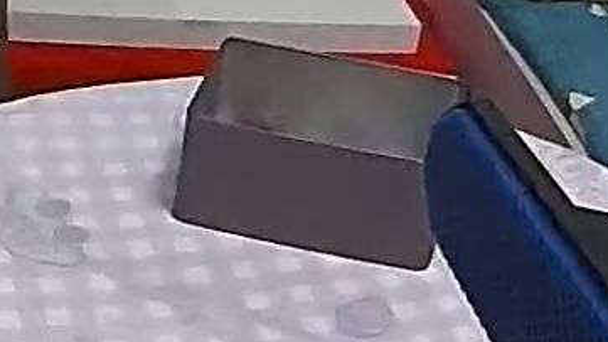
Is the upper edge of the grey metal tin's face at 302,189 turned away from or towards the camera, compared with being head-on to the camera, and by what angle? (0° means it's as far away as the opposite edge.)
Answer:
34 deg towards
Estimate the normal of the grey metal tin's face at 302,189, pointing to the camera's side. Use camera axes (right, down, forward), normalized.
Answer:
(-0.16, 0.54, -0.83)
